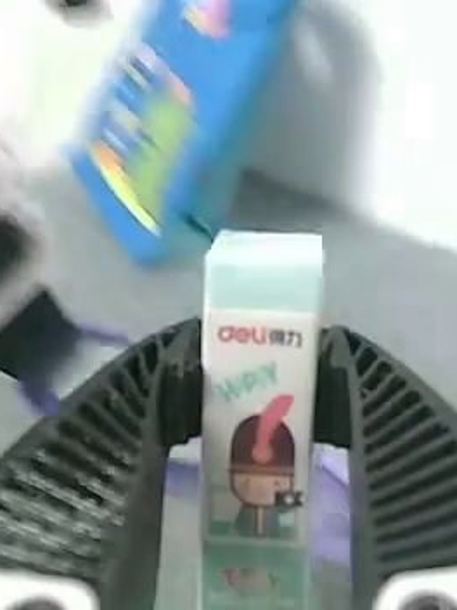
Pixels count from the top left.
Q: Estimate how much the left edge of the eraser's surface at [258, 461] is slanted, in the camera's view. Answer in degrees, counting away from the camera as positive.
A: 3
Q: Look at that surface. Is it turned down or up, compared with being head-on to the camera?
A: down
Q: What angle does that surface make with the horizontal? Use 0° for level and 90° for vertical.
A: 73 deg
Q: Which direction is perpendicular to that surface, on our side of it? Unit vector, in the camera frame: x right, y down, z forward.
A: [-0.08, 0.31, -0.95]
